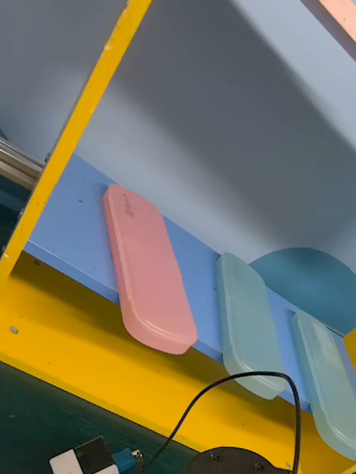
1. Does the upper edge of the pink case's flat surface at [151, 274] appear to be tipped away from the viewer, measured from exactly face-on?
yes
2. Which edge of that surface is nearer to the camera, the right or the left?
left
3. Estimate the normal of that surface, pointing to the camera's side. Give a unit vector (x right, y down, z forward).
[0.56, -0.70, -0.44]
